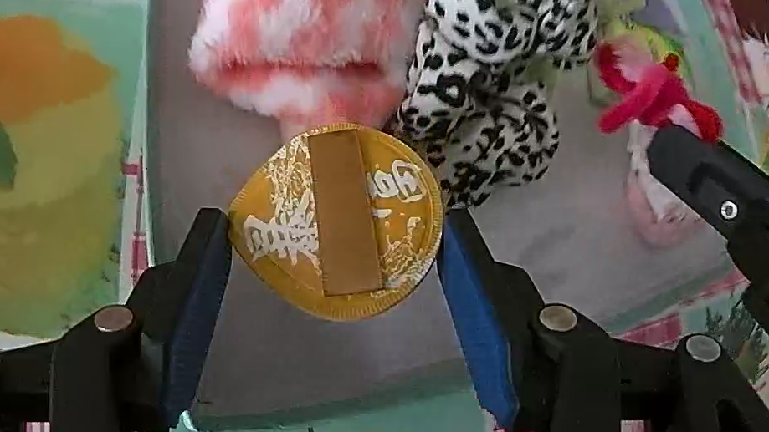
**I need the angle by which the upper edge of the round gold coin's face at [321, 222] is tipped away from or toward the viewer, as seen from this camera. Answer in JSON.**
{"direction": "away", "degrees": 13}

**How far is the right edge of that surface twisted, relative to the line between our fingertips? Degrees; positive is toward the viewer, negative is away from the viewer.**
7

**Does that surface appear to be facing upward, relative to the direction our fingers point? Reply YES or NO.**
YES

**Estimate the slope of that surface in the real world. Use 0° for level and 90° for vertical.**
23°.

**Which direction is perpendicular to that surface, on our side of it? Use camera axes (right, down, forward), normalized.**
x=0.00, y=-0.24, z=-0.97

